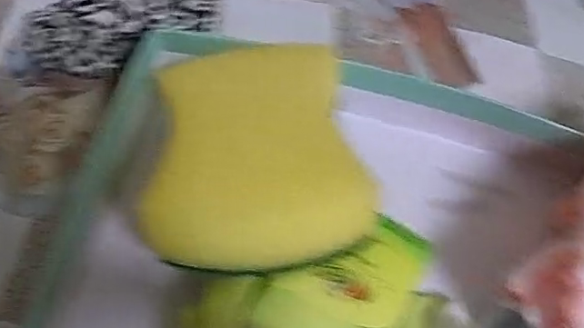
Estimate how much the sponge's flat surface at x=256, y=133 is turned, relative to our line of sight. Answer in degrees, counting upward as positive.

47

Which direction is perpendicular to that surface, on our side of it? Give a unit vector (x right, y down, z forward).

x=-0.03, y=-0.70, z=-0.72

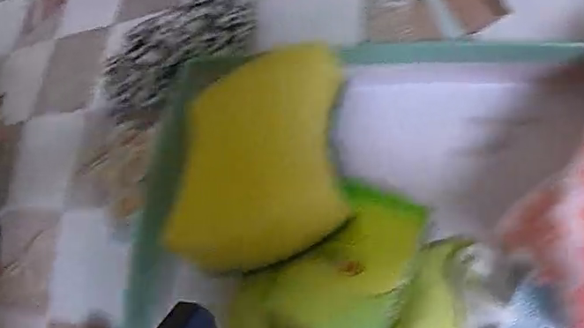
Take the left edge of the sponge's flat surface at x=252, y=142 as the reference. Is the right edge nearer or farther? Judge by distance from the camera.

nearer

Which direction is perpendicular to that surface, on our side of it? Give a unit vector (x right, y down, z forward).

x=-0.47, y=-0.51, z=-0.71

